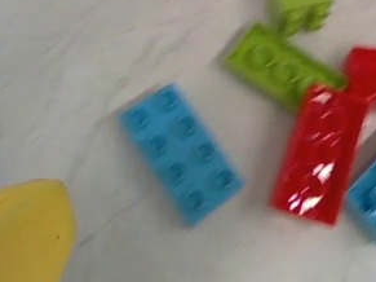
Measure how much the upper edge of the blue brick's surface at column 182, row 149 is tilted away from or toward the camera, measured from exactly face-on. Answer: 13 deg away from the camera.
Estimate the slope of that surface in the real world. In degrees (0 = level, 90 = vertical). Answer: 1 deg.
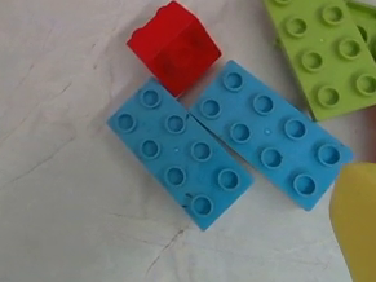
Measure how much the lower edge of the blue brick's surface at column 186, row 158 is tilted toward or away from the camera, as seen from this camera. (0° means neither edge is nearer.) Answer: 0 deg.
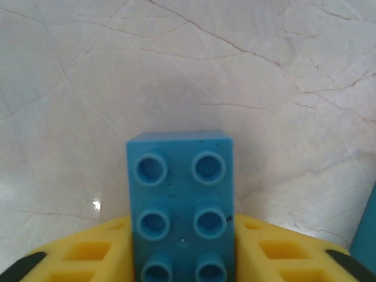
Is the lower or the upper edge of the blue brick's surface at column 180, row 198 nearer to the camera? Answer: The upper edge.
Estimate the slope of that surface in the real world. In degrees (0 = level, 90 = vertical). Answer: 2 deg.
